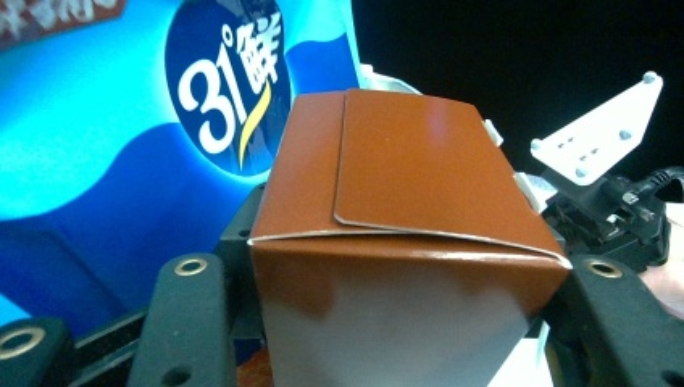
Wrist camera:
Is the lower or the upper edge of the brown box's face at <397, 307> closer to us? The upper edge.
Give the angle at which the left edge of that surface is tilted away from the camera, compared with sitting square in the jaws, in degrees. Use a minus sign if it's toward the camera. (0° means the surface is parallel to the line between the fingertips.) 2
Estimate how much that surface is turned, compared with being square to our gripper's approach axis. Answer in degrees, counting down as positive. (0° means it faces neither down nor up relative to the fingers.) 19
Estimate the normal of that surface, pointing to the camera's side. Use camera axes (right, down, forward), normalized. [-0.04, 0.59, -0.80]
